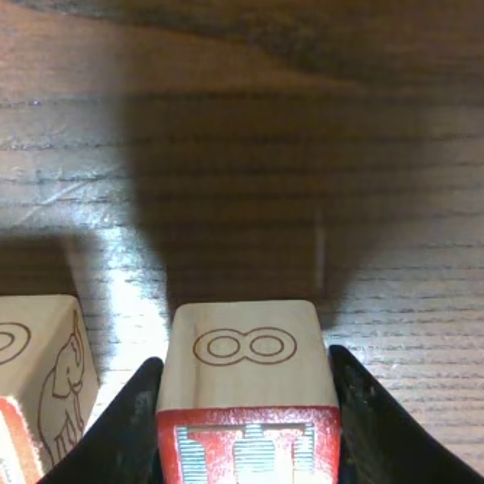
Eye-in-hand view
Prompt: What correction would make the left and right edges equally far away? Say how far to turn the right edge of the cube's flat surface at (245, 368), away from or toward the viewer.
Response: Turn it away from the viewer by 2°.

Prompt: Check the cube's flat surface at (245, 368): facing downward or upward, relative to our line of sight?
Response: Up.

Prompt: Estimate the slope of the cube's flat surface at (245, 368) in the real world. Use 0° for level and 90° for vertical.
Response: 89°.

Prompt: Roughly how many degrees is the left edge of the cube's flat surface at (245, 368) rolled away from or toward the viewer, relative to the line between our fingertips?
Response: Away by 2°.

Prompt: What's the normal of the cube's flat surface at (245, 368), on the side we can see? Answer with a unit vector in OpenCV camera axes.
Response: [-0.03, -0.89, -0.45]

